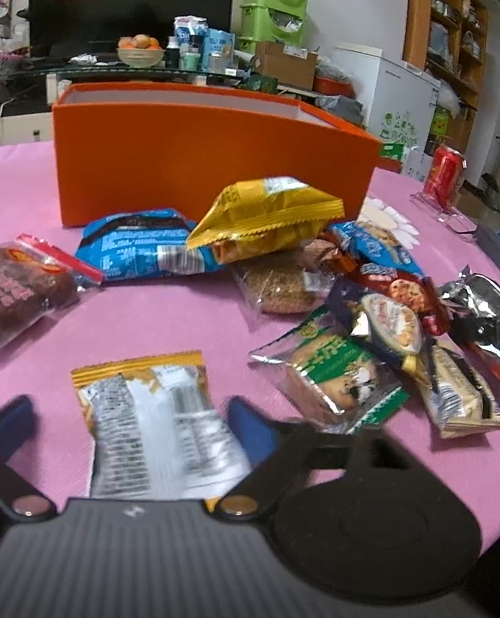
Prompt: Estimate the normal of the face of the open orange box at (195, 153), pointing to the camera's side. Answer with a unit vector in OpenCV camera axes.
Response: x=0.30, y=0.68, z=-0.67

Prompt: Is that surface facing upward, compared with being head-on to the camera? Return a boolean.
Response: false

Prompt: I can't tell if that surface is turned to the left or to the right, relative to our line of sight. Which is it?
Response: right

